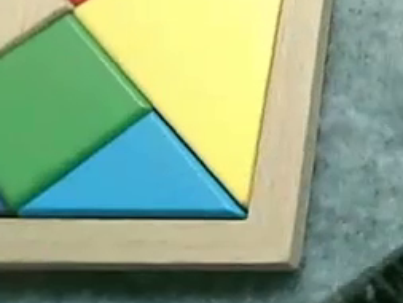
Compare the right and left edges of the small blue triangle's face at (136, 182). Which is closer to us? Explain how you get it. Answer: Normal (right, down, forward): (-0.35, -0.33, -0.88)
Result: The right edge
